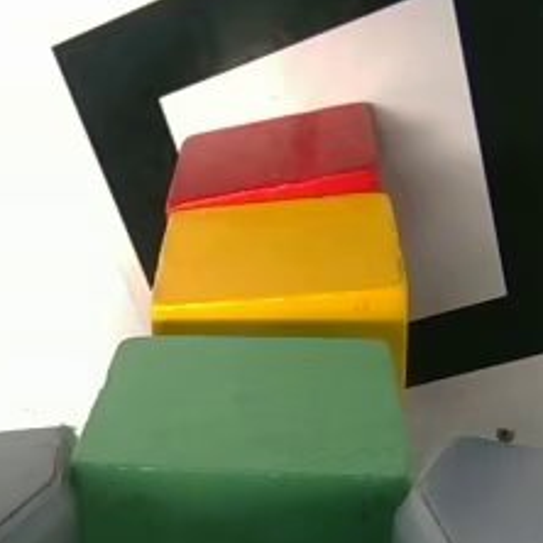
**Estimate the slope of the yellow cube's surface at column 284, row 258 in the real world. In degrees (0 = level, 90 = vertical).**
88 deg

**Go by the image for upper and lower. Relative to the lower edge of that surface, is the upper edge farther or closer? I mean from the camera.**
farther

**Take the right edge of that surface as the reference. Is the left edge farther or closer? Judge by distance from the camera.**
farther

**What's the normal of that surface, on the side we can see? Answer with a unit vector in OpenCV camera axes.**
(-0.10, -0.89, -0.45)

